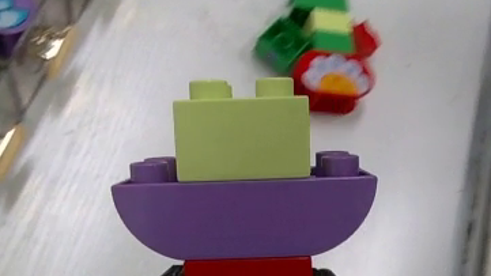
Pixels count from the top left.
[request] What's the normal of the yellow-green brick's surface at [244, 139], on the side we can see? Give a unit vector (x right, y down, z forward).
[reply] [-0.04, 0.05, -1.00]
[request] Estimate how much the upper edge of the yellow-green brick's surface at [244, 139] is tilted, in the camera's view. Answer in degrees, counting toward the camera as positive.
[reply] 3
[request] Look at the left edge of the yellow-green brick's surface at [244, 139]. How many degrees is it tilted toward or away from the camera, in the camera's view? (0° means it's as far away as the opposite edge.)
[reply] Away from the camera by 3 deg
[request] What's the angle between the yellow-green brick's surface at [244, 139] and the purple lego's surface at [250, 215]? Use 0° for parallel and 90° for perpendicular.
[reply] 3 deg
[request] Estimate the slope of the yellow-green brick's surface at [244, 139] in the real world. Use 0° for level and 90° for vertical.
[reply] 32 deg
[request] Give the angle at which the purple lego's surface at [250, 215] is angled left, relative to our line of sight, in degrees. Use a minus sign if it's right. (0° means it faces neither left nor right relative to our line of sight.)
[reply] 1
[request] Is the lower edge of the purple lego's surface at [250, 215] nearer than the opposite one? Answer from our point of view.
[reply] No
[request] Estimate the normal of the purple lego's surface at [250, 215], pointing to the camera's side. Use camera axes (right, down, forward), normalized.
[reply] [-0.03, 0.10, -0.99]
